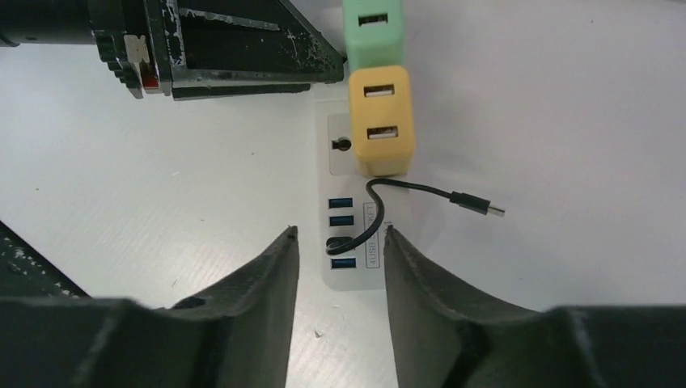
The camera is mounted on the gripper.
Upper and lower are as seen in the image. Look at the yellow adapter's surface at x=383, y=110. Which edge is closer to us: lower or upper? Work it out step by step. Normal (right, down, forward): x=-0.07, y=-0.09, z=-0.99
Result: lower
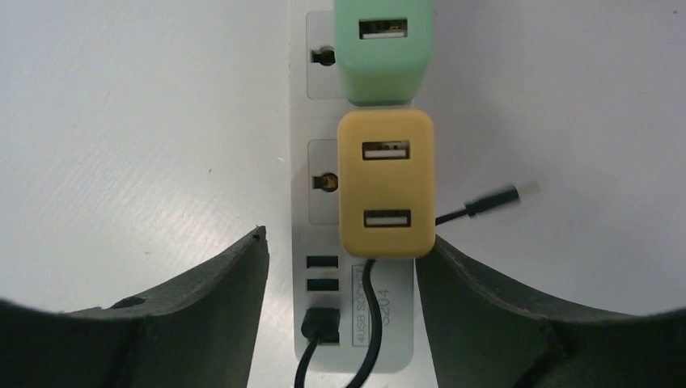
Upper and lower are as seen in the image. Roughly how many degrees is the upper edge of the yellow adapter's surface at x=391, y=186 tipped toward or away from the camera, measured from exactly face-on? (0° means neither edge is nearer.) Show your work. Normal (right, down, forward): x=-0.05, y=0.10, z=-0.99
Result: toward by 5 deg
